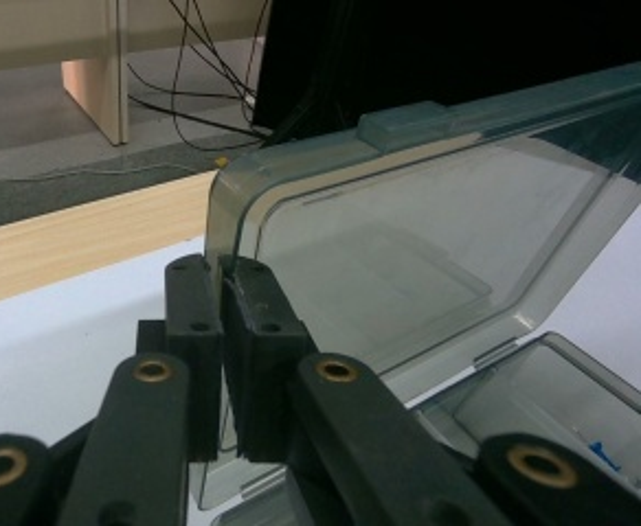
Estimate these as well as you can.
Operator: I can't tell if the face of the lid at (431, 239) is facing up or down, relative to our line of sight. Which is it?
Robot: down
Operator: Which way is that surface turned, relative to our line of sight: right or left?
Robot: right
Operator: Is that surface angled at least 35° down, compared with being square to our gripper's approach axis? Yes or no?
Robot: no
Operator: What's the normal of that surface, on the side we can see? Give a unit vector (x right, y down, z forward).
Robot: (0.61, 0.53, -0.60)
